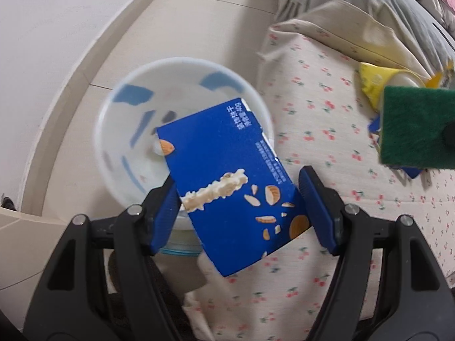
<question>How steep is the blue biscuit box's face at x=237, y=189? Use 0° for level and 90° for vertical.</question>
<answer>2 degrees.</answer>
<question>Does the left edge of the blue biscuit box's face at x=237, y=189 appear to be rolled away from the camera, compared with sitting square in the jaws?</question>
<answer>No.</answer>
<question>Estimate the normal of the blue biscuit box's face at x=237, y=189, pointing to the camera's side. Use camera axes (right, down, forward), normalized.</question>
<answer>x=0.09, y=-0.23, z=-0.97</answer>
